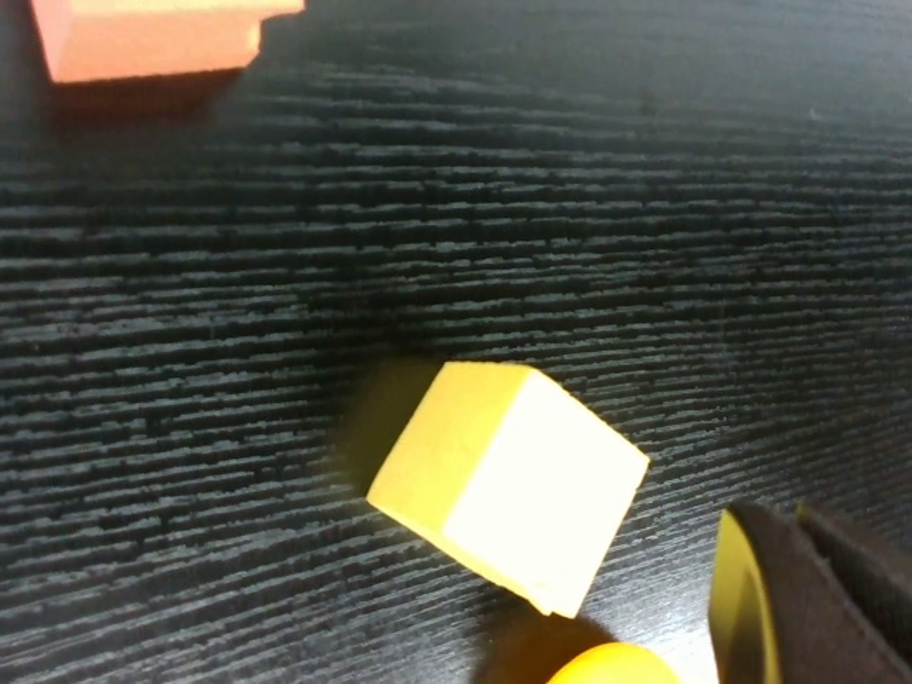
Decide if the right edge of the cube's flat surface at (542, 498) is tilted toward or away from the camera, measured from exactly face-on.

Away from the camera.

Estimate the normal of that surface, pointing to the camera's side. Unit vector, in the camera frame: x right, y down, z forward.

[0.46, -0.03, -0.88]

